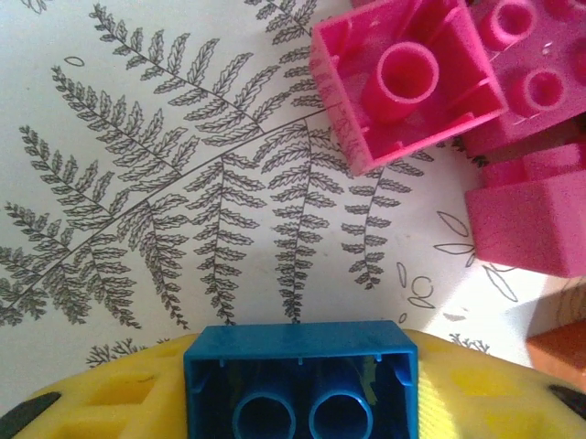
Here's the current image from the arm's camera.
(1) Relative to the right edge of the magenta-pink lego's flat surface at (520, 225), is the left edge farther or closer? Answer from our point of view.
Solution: farther
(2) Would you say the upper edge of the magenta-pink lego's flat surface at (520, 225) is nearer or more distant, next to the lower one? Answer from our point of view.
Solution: nearer
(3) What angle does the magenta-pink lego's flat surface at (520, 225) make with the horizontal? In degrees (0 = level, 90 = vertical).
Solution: 87°
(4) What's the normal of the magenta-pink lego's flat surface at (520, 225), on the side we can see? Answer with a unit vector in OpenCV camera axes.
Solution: x=-0.97, y=0.24, z=-0.06
